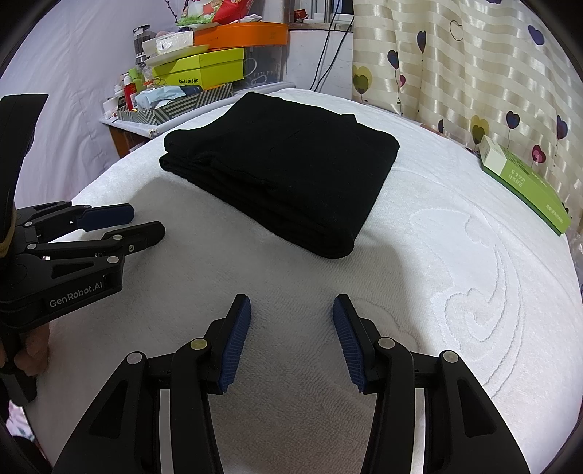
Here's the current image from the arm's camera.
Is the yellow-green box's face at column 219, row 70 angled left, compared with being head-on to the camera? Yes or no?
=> no
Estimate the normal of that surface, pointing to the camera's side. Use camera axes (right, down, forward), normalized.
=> x=0.82, y=0.46, z=-0.35
